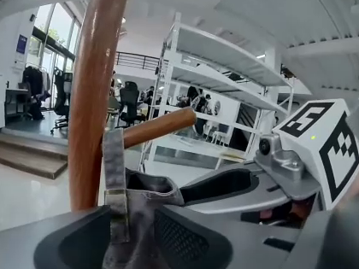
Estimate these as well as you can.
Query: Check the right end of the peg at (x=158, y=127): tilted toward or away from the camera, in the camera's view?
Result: away from the camera
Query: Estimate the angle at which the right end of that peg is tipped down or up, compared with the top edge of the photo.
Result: up by 20°
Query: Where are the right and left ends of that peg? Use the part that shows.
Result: (x=196, y=113) and (x=122, y=141)
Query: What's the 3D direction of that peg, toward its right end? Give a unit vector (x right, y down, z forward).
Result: (0.89, -0.34, 0.30)
